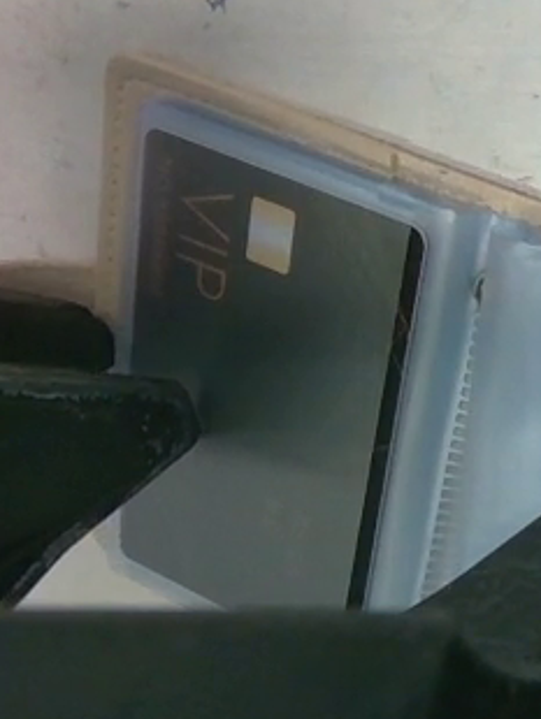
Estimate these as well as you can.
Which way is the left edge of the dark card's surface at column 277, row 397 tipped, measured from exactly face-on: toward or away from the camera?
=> away from the camera
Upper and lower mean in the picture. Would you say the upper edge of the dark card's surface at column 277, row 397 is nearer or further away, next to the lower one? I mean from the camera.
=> nearer
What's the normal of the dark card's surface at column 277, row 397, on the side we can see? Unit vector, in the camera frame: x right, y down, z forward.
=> (-0.68, 0.27, -0.68)
